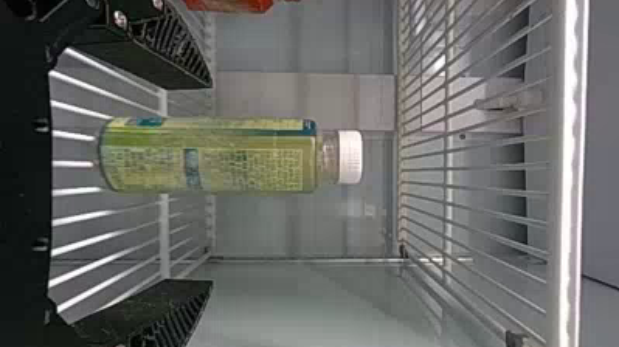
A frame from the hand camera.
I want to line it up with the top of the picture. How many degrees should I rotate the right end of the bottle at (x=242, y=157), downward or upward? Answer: Turn it 2° up.
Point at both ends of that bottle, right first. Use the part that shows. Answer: (x=362, y=161) and (x=98, y=152)
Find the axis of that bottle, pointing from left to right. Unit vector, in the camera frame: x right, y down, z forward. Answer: (1.00, 0.03, 0.01)
